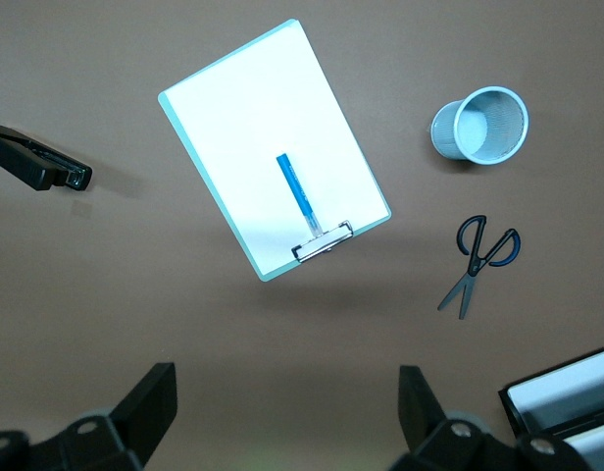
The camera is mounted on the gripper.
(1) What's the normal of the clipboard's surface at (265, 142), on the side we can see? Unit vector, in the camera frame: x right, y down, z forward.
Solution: [-0.04, 0.18, -0.98]
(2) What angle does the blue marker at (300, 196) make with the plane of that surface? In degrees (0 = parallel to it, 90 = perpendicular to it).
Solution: 4 degrees
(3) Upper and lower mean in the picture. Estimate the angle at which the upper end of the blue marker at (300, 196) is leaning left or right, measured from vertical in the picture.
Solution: left by 26 degrees
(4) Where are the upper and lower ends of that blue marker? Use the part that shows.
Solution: (280, 155) and (319, 235)
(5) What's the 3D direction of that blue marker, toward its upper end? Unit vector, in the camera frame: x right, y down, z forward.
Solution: [-0.43, -0.88, -0.20]
